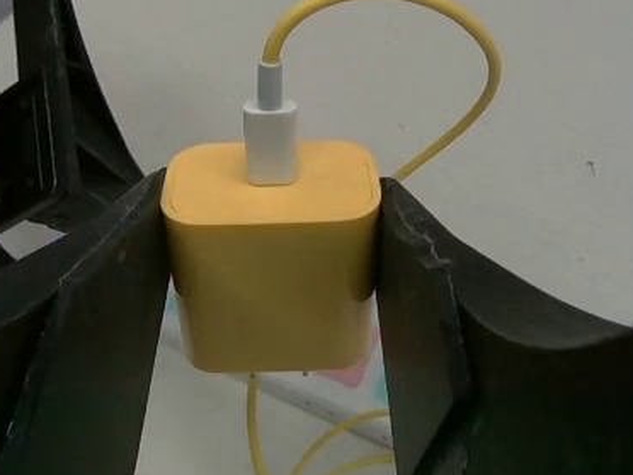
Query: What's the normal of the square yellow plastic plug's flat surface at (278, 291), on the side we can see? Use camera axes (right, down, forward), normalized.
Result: [0.02, 0.67, -0.75]
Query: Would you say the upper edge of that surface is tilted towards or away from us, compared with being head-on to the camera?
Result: towards us
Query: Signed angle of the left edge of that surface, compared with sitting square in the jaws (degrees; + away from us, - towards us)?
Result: 0
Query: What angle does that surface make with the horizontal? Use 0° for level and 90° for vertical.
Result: 71°
